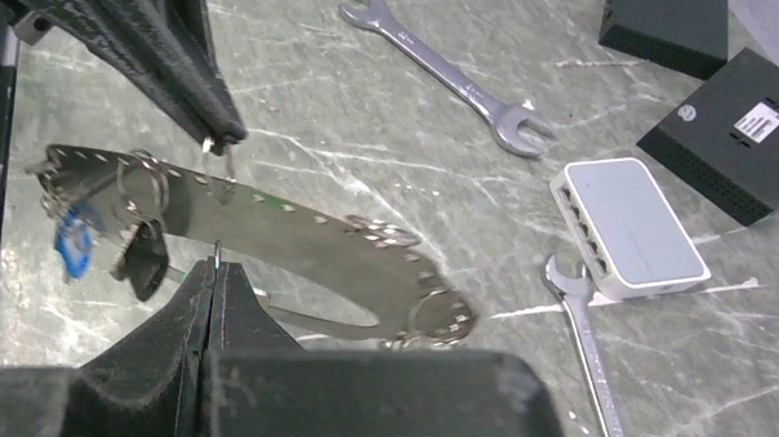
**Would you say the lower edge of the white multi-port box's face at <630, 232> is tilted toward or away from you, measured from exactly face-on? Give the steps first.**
Normal (right, down, forward): [0.27, -0.48, -0.83]
Result: Toward.

